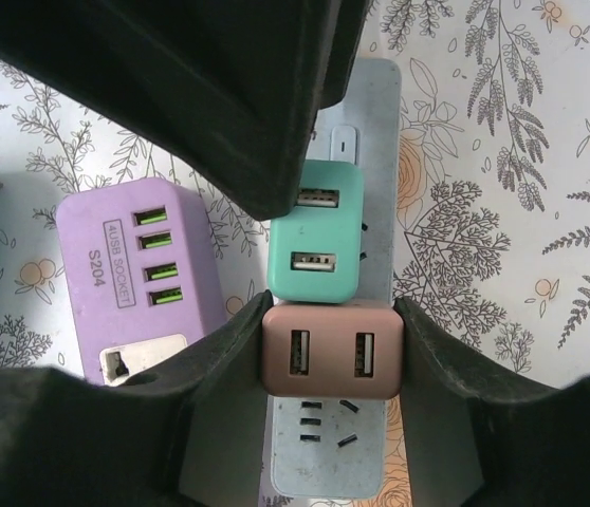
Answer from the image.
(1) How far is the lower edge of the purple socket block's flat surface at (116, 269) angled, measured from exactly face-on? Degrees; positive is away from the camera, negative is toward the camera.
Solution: 0
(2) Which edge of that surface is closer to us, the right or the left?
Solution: right
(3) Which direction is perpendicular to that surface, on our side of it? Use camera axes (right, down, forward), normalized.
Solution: (-0.10, -0.03, -0.99)
